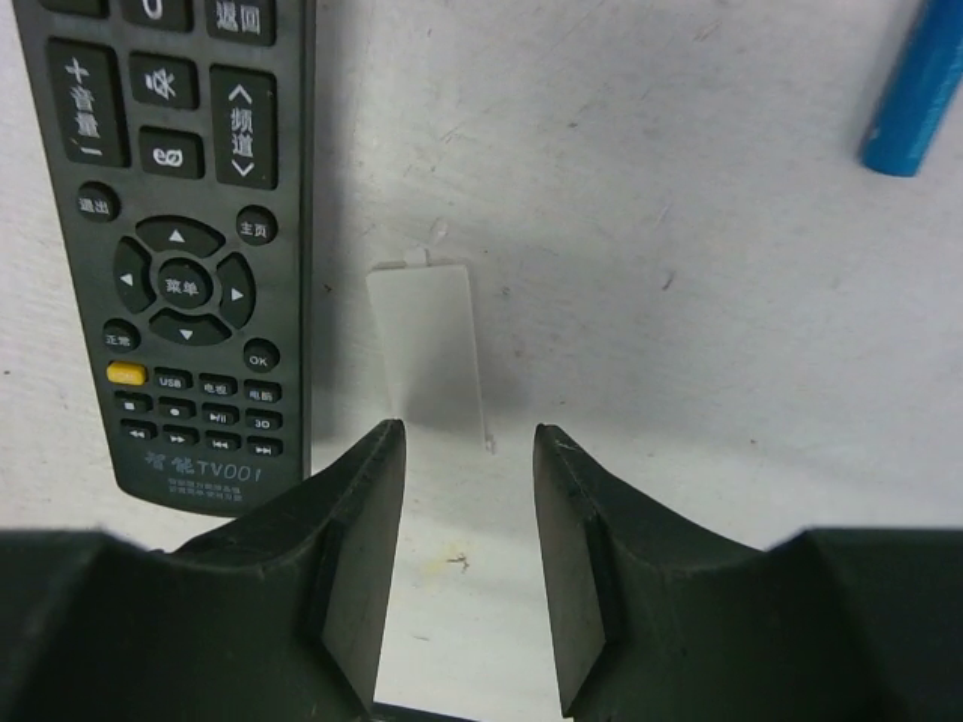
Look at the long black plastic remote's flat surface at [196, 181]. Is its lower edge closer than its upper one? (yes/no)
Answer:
No.
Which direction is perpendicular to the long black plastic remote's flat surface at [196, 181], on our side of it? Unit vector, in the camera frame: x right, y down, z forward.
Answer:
[-0.04, 0.52, -0.86]
